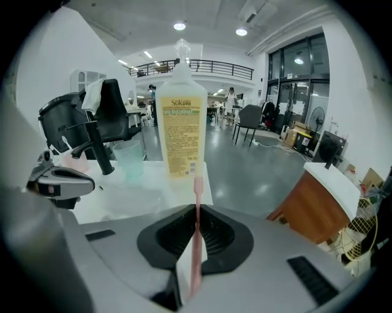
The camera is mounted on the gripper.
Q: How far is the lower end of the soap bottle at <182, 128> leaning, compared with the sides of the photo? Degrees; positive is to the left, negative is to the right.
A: -4
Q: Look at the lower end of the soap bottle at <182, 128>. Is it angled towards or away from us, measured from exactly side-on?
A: away
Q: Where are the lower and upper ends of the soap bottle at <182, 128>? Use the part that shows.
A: <188, 188> and <179, 60>
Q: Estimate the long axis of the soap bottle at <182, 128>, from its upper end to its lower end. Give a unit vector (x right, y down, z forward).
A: (0.03, 0.89, 0.46)
